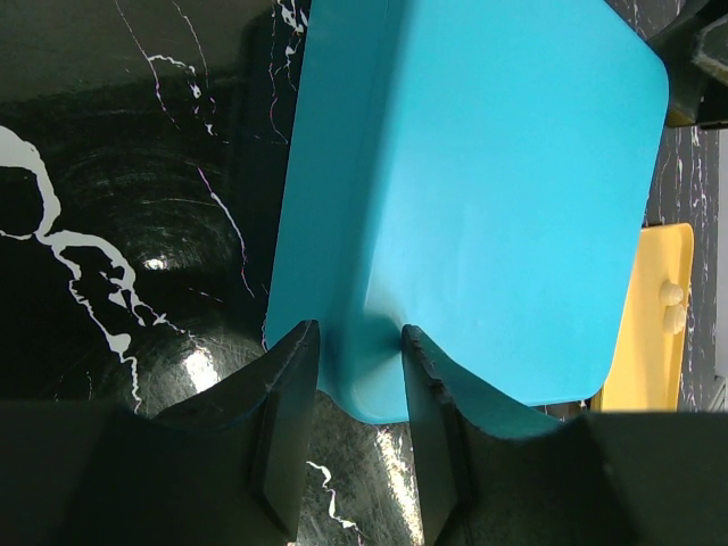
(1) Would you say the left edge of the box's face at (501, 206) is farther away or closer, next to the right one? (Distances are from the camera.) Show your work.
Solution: Normal (right, down, forward): x=0.58, y=0.15, z=-0.80
Result: Closer.
